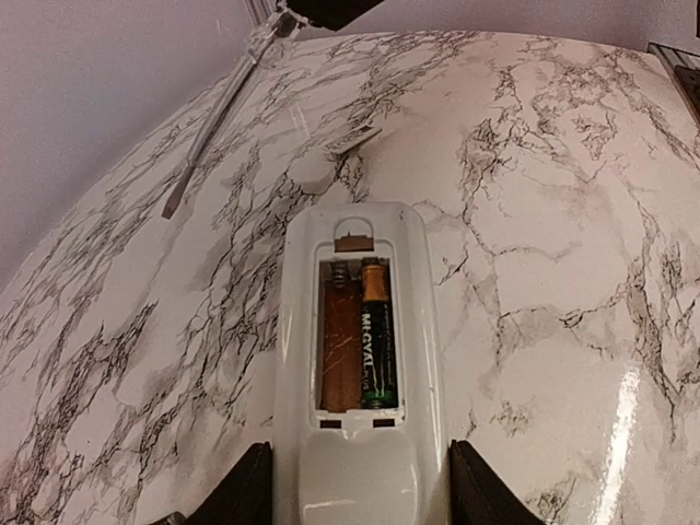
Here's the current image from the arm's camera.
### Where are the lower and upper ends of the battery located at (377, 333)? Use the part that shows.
(379, 408) and (374, 258)

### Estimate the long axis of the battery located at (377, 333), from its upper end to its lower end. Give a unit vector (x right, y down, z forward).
[0.00, 0.85, -0.52]

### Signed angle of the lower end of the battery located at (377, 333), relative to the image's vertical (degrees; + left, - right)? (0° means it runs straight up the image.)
-2

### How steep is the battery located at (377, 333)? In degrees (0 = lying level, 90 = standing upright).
9°

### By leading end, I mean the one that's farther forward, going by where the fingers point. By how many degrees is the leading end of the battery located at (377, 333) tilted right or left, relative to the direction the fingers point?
0°

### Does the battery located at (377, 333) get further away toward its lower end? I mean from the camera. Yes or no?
No

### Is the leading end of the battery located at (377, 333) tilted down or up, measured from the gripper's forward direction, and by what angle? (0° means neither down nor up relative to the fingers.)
36° up

